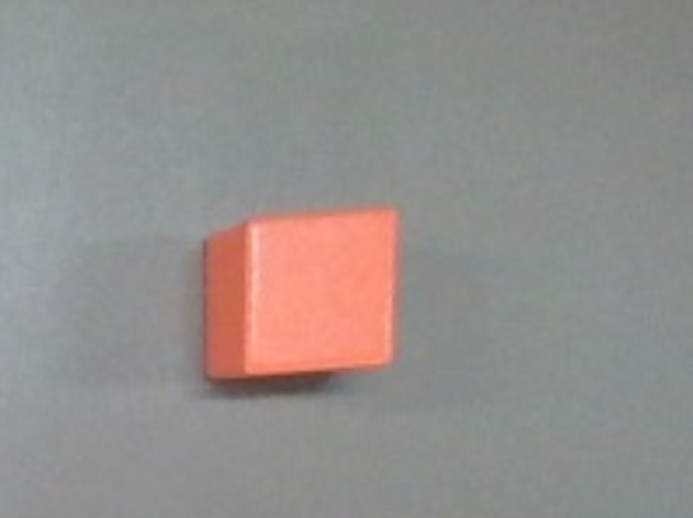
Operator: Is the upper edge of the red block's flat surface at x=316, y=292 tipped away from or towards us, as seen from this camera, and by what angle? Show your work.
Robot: Normal (right, down, forward): x=0.33, y=-0.08, z=-0.94
Result: 4 degrees away from us
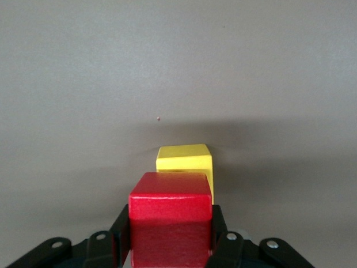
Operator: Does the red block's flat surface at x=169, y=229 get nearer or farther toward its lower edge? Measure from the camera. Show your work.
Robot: Normal (right, down, forward): x=-0.03, y=0.10, z=-0.99
Result: Farther
